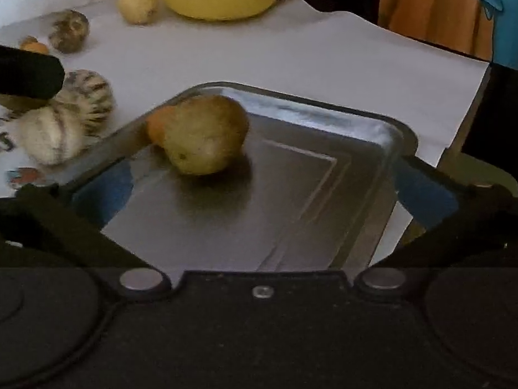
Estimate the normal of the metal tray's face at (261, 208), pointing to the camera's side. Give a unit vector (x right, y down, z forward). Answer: x=-0.02, y=-0.74, z=-0.68
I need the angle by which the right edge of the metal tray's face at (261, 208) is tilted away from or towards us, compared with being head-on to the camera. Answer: towards by 2 deg
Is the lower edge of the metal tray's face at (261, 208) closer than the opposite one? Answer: yes
